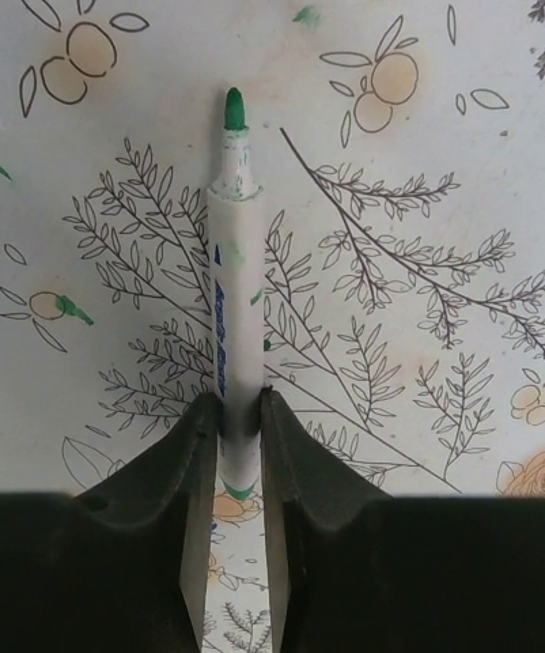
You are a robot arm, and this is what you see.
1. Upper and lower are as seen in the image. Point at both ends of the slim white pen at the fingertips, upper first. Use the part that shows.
x=235, y=89 and x=241, y=498
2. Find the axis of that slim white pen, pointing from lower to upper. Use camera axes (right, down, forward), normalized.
(0.02, -0.87, -0.49)
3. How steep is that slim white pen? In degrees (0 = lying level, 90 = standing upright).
3 degrees
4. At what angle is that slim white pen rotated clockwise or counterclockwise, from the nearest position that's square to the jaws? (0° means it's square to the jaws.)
0 degrees
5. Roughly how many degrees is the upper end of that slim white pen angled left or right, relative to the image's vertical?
1 degree left
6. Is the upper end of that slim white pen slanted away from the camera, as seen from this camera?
No
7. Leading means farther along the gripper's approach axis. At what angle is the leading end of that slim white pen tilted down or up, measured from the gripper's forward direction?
70 degrees up
